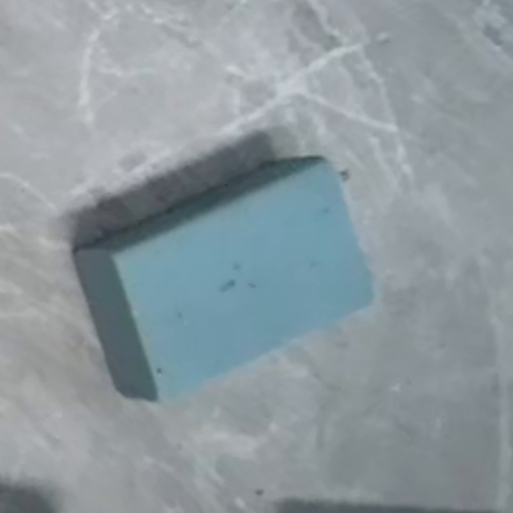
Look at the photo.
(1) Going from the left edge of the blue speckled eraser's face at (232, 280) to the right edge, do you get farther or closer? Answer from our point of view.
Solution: Farther
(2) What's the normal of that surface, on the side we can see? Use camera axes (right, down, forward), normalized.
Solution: x=0.70, y=0.01, z=-0.72
